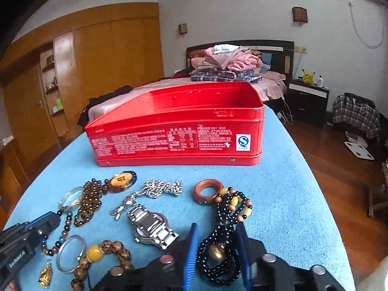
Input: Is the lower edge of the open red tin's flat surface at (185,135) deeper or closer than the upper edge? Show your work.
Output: Normal (right, down, forward): x=-0.21, y=0.47, z=-0.86
Result: Deeper
